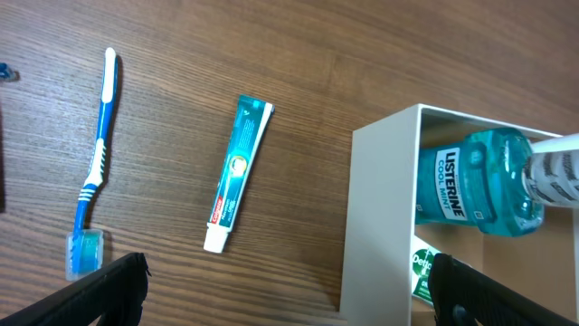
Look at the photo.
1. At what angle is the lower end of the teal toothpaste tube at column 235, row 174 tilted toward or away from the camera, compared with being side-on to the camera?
12° toward
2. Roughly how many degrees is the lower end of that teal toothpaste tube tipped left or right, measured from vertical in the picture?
17° left
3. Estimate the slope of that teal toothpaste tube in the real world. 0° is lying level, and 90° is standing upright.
5°
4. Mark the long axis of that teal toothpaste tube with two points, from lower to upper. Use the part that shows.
column 212, row 251 and column 257, row 99
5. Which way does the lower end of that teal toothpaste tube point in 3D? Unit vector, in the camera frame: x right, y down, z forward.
(-0.23, 0.93, -0.28)
